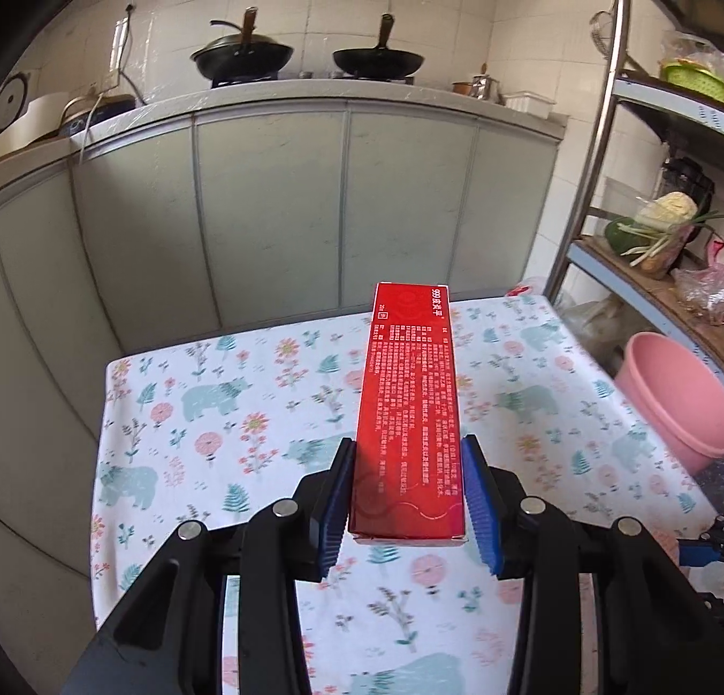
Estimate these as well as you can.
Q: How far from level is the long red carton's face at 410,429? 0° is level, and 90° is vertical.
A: 9 degrees
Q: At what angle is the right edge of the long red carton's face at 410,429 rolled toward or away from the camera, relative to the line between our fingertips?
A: 2 degrees away
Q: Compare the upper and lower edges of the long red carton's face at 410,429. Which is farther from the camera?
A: upper
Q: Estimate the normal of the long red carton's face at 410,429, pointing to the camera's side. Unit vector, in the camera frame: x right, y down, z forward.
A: [-0.06, -0.68, -0.73]
